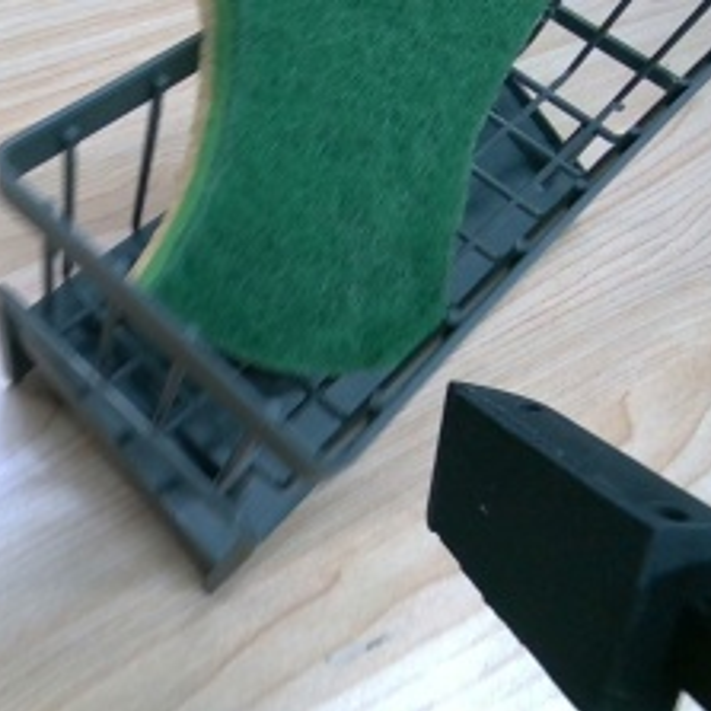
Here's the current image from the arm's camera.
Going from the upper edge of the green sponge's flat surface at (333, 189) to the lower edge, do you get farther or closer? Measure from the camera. Farther.
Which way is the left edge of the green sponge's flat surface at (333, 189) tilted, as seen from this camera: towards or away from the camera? Towards the camera.
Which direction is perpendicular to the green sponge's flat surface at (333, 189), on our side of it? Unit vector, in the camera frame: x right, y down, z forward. [0.44, 0.34, -0.83]
